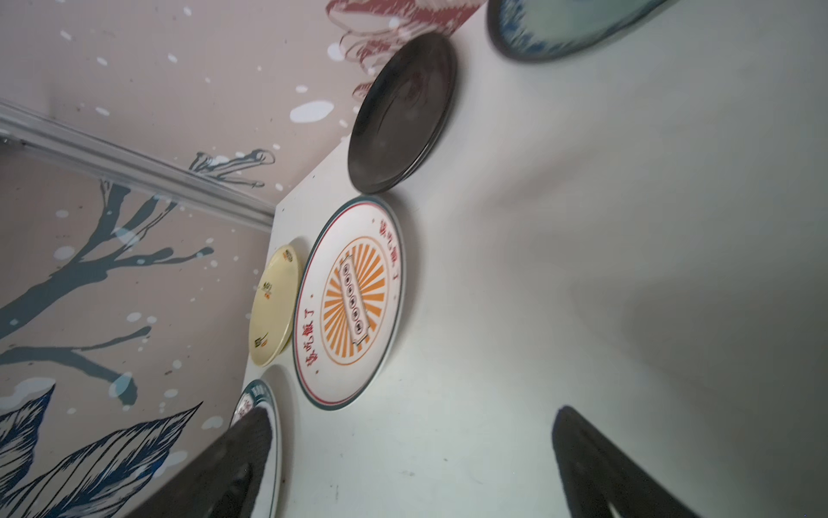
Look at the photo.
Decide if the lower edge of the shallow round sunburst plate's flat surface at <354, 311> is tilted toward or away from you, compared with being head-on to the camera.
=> Toward.
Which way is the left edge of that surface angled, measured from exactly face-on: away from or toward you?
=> Away.
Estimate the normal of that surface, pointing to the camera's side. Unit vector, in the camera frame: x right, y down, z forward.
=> x=-0.71, y=-0.26, z=-0.66
